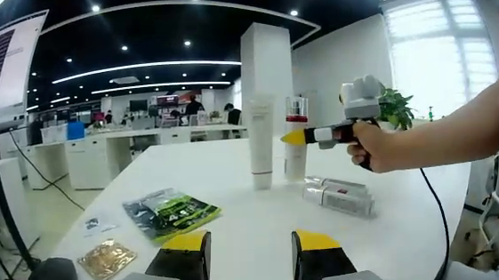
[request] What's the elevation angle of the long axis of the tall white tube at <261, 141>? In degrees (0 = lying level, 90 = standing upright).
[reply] 88 degrees
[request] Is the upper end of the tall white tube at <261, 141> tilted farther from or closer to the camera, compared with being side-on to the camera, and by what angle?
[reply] 7 degrees closer
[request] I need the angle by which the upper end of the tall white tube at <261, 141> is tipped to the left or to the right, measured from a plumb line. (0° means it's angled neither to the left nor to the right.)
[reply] 0 degrees
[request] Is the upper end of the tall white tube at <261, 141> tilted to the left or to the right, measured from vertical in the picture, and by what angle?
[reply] 1 degree left
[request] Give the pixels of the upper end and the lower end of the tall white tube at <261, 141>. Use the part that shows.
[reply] <260, 94> and <261, 188>
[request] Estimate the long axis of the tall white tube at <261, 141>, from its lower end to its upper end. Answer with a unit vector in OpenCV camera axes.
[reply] (-0.02, -0.99, -0.11)
